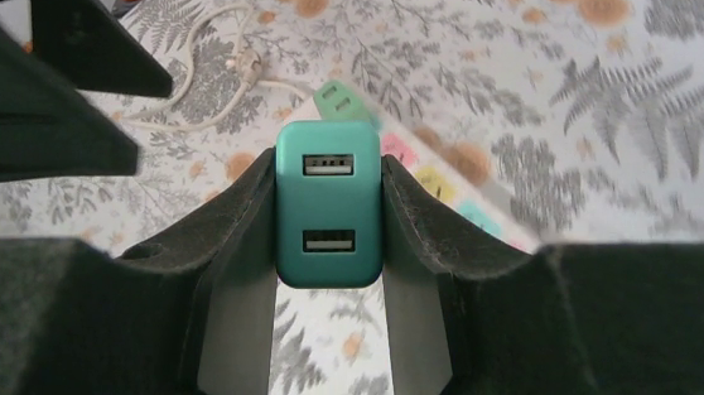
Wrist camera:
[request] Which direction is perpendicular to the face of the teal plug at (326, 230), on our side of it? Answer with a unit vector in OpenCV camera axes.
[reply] [-0.01, 0.14, -0.99]
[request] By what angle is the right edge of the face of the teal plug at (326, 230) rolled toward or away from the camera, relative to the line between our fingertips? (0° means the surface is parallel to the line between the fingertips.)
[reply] Toward by 2°
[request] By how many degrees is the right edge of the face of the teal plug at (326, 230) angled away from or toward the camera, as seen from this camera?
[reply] Toward by 4°
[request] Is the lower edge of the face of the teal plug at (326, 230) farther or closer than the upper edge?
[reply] Farther
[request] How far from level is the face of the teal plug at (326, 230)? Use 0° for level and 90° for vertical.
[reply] 33°
